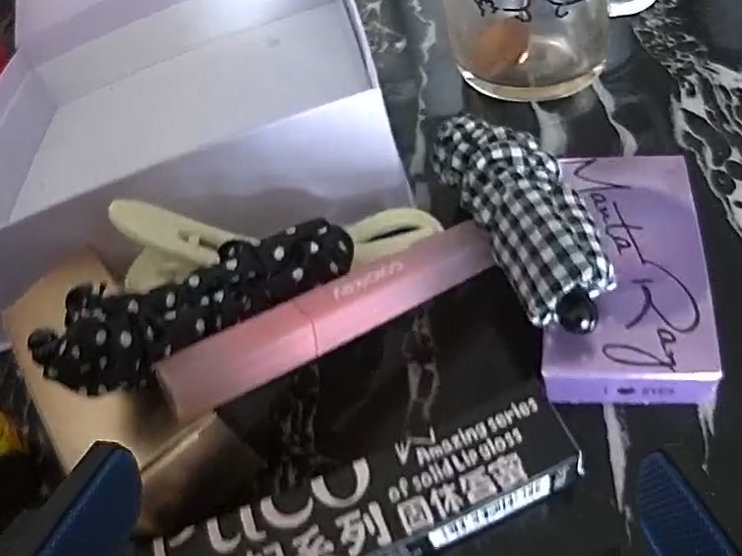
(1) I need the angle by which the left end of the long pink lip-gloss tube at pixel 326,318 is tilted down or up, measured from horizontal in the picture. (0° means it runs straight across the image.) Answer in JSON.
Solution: {"direction": "down", "degrees": 26}
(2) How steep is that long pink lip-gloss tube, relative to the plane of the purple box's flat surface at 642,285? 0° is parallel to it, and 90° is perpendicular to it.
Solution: 17°
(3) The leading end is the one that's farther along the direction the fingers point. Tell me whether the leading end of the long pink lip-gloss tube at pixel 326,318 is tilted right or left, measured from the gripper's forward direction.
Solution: right
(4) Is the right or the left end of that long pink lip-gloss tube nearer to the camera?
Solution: the left end
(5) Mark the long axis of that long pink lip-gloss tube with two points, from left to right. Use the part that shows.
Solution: 164,396 and 489,239
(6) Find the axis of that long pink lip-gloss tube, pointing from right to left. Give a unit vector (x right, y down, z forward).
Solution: (-0.81, 0.38, -0.44)
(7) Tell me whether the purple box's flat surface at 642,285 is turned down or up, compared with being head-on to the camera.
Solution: up
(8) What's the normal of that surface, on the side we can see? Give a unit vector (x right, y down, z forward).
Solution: (-0.25, -0.63, -0.74)
